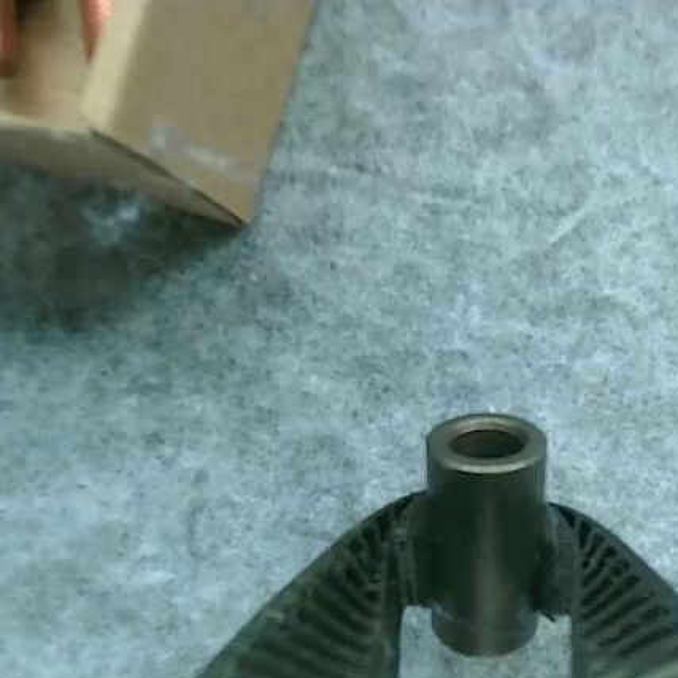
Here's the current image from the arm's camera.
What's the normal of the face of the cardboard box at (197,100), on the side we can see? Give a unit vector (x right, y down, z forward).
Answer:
[0.92, 0.28, -0.26]
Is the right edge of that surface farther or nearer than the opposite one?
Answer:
farther
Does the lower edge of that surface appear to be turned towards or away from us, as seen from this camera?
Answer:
away
